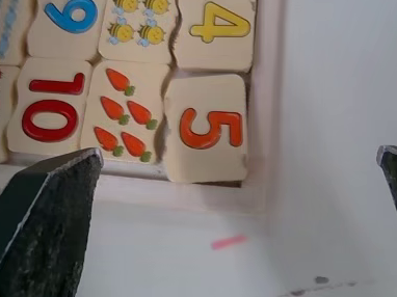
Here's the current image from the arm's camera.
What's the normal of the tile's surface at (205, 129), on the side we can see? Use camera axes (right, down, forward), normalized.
[-0.12, -0.13, -0.98]
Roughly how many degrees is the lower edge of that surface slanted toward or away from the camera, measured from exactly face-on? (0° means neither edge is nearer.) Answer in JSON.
{"direction": "toward", "degrees": 10}
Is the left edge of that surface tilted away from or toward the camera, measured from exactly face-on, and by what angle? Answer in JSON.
{"direction": "away", "degrees": 6}
